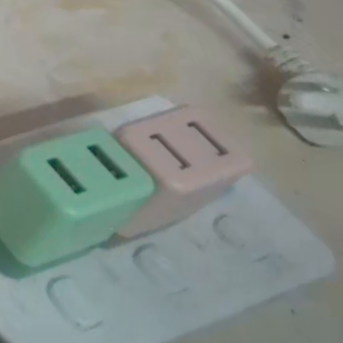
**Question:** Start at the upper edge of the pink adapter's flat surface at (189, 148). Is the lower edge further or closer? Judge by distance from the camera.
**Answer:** closer

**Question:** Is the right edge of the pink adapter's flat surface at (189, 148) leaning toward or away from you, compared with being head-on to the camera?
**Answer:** away

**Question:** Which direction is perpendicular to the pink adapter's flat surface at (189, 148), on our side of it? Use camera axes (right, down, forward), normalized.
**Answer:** (0.56, -0.52, -0.64)

